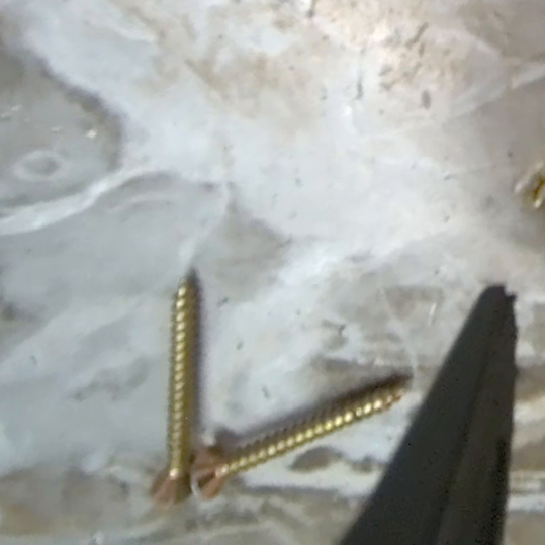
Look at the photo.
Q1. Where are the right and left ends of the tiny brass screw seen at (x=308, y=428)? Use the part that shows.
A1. (x=409, y=381) and (x=193, y=482)

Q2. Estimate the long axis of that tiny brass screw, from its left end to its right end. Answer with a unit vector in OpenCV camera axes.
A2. x=0.75, y=-0.29, z=-0.60

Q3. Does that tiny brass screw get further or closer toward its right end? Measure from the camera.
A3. closer

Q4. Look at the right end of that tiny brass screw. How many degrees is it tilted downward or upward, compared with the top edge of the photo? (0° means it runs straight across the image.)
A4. up by 25 degrees

